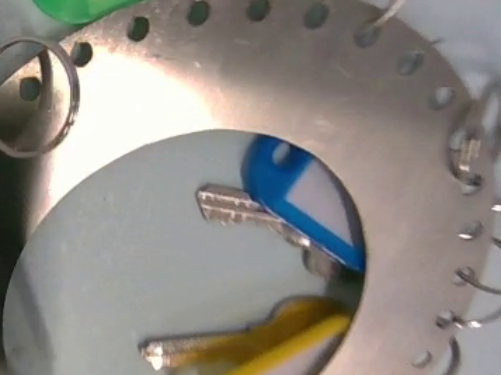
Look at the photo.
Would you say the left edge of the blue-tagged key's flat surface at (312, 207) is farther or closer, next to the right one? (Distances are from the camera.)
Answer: Closer.
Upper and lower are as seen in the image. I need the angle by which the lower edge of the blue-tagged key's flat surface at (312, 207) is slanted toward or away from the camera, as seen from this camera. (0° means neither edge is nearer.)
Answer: Away from the camera by 5 deg.
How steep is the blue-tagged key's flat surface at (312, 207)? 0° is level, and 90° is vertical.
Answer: 18 deg.
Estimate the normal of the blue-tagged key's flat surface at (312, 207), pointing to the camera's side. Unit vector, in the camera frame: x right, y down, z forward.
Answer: x=0.66, y=0.02, z=-0.75
